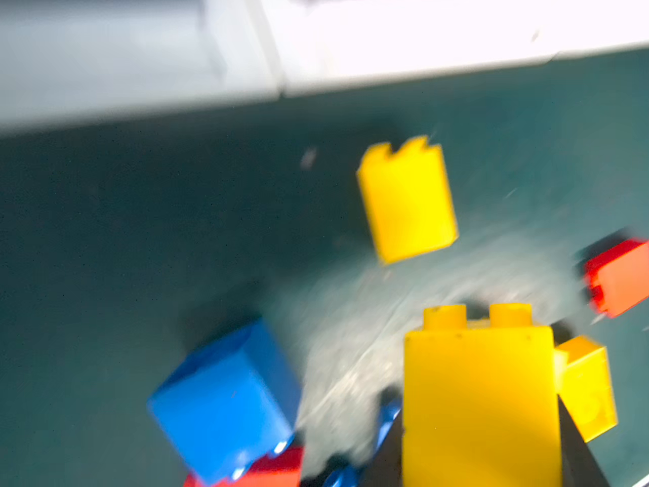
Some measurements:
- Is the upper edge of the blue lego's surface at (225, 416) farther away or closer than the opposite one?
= Closer
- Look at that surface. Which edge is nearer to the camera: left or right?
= Right
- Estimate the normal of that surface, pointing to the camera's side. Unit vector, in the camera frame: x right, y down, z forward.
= [-0.08, 0.17, -0.98]
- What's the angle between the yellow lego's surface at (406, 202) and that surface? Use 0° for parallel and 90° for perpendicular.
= 1 deg
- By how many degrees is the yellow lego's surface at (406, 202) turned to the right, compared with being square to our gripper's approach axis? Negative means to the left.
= 21
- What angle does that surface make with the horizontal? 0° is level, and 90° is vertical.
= 1 deg
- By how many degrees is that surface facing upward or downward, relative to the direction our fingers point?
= Up by 21 deg
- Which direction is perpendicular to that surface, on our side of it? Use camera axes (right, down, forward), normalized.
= [-0.08, 0.19, -0.98]
